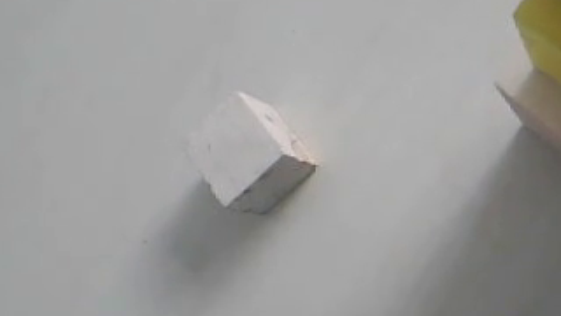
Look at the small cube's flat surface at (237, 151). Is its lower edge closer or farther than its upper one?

Closer.

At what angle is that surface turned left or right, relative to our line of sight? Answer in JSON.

{"direction": "left", "degrees": 29}

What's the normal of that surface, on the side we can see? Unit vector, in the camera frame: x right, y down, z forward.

(-0.43, -0.16, -0.89)

